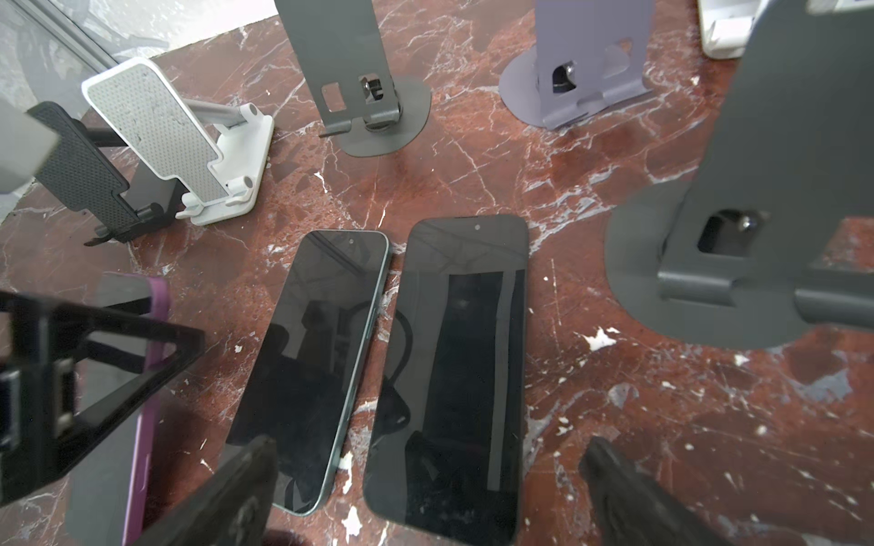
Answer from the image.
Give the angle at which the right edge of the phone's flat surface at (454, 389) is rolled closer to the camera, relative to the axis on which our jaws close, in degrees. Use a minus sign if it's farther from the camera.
19

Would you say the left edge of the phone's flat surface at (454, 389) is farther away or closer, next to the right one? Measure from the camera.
Farther away

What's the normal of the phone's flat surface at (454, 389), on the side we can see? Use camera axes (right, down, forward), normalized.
[-0.28, -0.41, -0.87]

